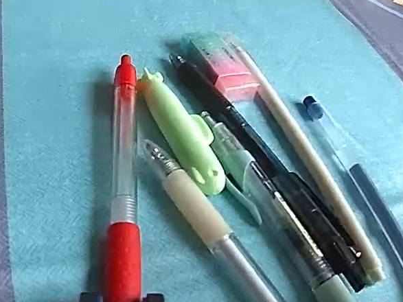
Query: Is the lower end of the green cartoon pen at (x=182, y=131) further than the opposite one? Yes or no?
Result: No
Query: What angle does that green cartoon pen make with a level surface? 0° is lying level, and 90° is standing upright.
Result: 0 degrees
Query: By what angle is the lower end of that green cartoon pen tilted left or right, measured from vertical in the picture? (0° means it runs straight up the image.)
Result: Right by 33 degrees
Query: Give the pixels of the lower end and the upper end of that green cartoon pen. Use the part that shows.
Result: (x=221, y=192) and (x=142, y=71)
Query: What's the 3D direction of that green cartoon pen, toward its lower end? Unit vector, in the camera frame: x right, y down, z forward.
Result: x=0.47, y=0.72, z=-0.51
